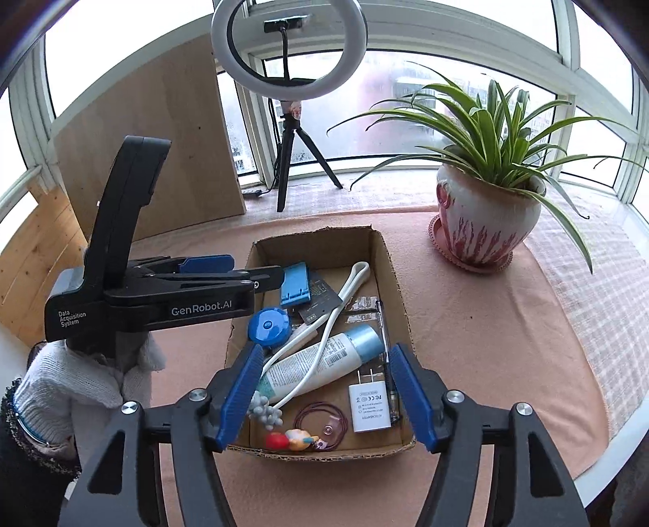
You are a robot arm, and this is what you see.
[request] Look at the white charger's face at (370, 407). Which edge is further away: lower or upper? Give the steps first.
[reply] Normal (right, down, forward): [-0.12, -0.66, -0.74]
Result: The upper edge.
